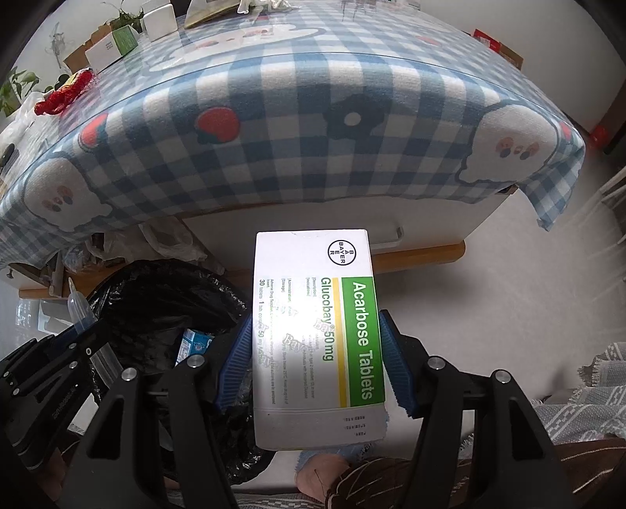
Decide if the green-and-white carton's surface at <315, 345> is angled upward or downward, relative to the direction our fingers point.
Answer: Up.
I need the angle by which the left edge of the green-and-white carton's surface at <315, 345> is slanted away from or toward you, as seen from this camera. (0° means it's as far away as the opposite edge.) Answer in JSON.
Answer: {"direction": "none", "degrees": 0}
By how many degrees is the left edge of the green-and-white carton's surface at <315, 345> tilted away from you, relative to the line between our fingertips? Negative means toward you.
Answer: -1
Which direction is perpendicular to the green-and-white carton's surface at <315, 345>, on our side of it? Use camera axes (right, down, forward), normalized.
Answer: (0.00, -0.44, -0.90)
